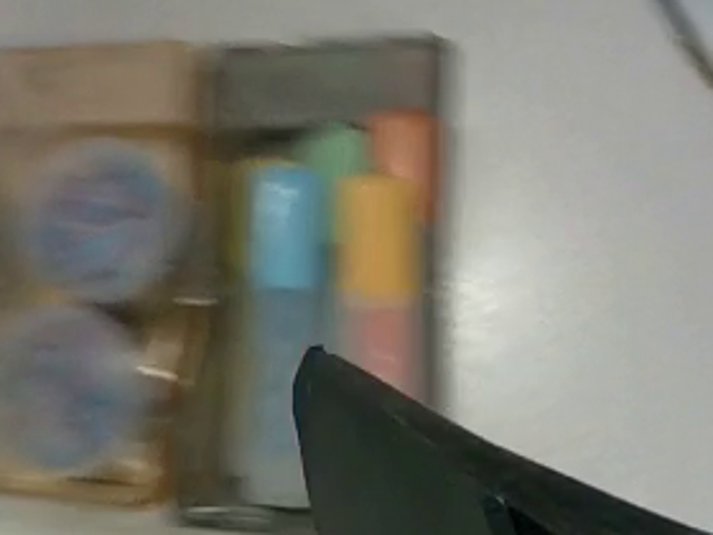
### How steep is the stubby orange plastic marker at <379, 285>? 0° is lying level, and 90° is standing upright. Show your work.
Ends: upper <375, 175>; lower <383, 396>
Axis, lower to upper (right, down, forward): (-0.03, -0.96, 0.29)
Up: (-0.06, -0.23, -0.97)
Result: 3 degrees

